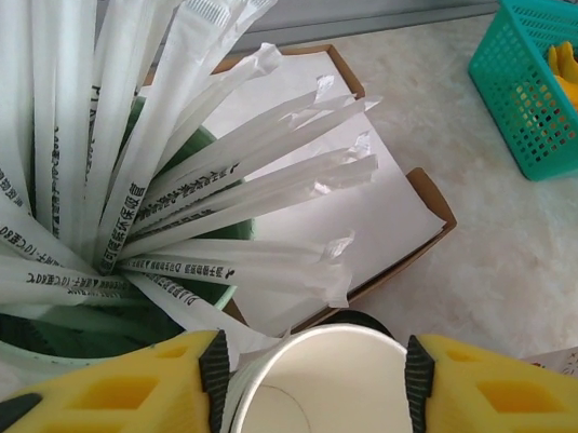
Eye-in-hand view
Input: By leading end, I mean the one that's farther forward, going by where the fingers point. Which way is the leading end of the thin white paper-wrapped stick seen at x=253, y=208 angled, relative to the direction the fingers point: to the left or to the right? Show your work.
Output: Ends: left x=117, y=252; right x=379, y=167
Axis, right to left (right, down, forward): (-0.77, 0.22, 0.60)
Fingers: (0.06, -0.48, 0.88)
Result: To the left
